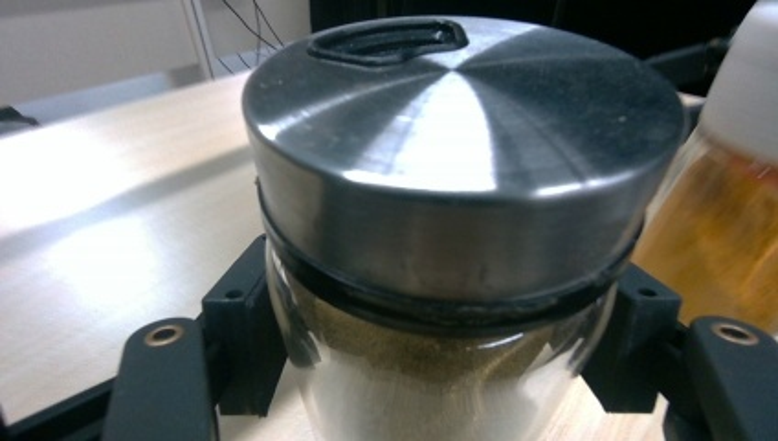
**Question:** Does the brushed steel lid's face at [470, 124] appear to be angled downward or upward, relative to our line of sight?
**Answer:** Up.

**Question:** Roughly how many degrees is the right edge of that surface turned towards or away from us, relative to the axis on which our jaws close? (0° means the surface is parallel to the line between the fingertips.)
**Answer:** 1 degree towards.

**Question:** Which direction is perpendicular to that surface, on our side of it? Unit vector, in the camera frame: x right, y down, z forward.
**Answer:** (-0.01, -0.71, -0.70)

